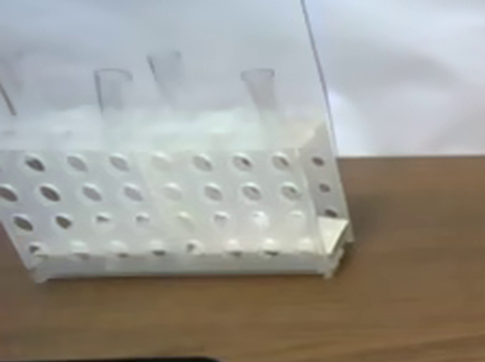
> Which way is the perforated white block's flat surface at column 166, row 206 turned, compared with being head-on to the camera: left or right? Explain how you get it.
Normal (right, down, forward): x=-0.36, y=0.44, z=-0.83
Result: Left.
